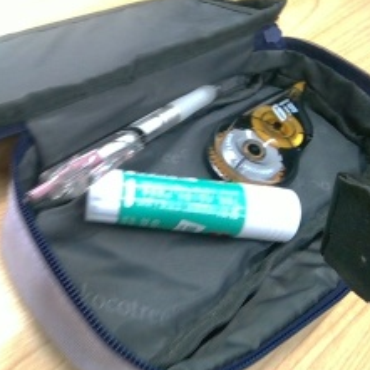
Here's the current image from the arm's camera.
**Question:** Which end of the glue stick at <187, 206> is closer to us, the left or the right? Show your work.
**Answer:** Ends: right <300, 219>; left <86, 193>
Axis, left to right (right, down, forward): [0.95, 0.12, 0.27]
Result: left

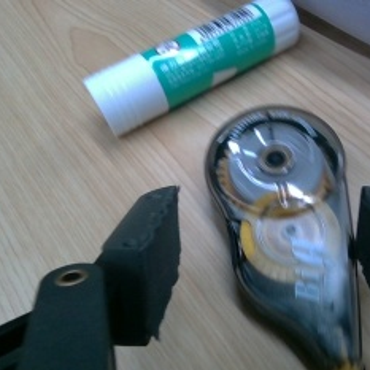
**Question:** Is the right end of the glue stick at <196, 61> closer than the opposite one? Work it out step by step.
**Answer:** Ends: right <296, 15>; left <97, 107>
Axis, left to right (right, down, forward): [0.86, -0.49, 0.11]
Result: no

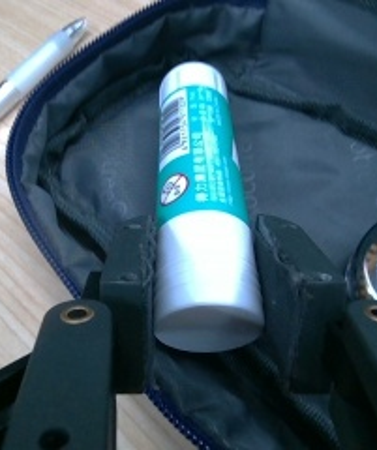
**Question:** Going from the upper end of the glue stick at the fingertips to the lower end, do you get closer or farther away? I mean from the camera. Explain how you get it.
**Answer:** Ends: lower <213, 351>; upper <188, 62>
Axis, upper to lower (right, down, forward): [0.05, 0.81, -0.58]
Result: closer

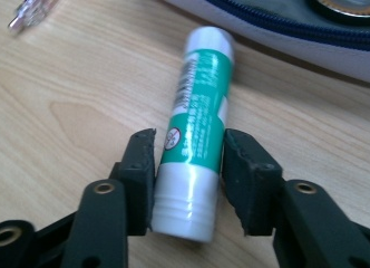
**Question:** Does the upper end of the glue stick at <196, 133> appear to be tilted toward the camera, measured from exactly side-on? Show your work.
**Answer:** Ends: upper <213, 27>; lower <179, 237>
Axis, lower to upper (right, down, forward): [0.16, -0.90, 0.40]
Result: no

